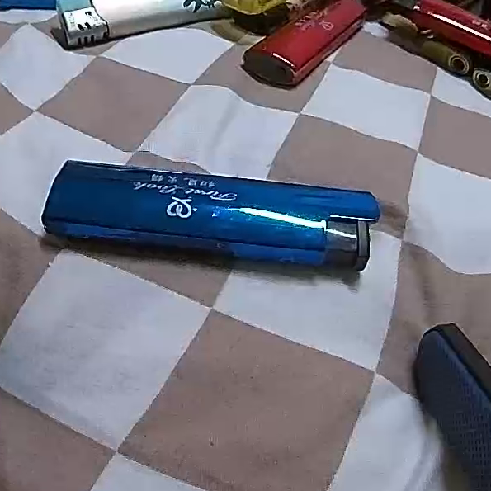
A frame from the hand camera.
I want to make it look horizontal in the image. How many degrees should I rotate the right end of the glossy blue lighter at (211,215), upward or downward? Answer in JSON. {"turn": "up", "degrees": 7}
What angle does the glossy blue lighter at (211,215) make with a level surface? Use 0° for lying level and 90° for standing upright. 0°
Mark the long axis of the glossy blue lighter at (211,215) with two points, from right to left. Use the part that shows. (378,234) and (45,194)
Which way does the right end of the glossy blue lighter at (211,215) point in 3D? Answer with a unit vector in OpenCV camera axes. (0.99, 0.12, 0.01)
